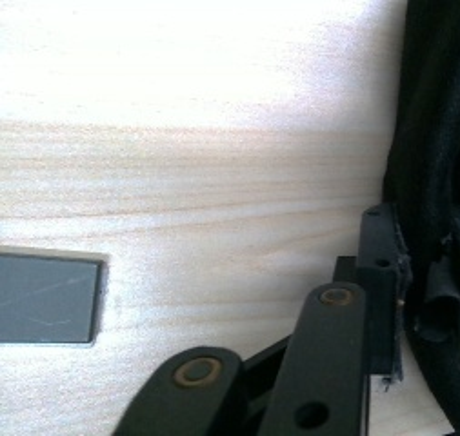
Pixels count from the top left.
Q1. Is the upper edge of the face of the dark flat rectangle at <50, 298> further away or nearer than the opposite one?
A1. nearer

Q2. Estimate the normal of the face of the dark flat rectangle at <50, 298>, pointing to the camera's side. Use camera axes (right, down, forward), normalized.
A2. (-0.01, 0.12, -0.99)

